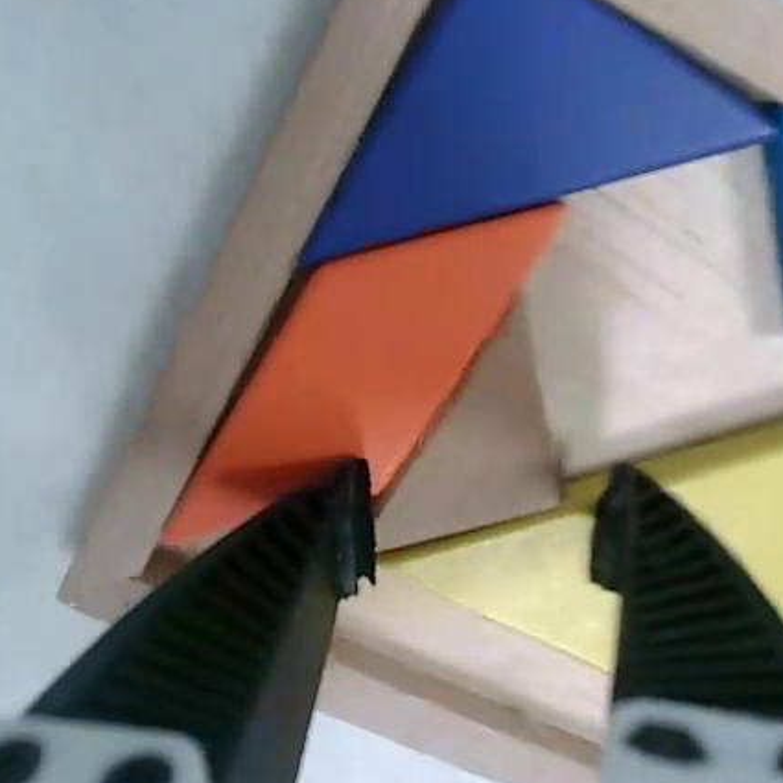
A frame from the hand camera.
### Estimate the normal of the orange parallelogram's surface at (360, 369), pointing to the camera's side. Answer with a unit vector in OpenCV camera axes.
(0.06, 0.40, -0.91)

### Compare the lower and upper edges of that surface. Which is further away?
The lower edge

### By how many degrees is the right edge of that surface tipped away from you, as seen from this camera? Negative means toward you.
2

